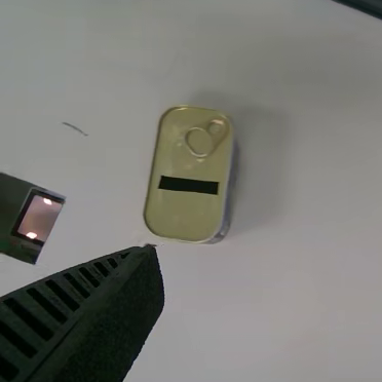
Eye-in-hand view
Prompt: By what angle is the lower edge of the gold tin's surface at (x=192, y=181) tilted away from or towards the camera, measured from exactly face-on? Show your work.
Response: Normal (right, down, forward): [-0.19, -0.28, -0.94]
Result: 18° towards.

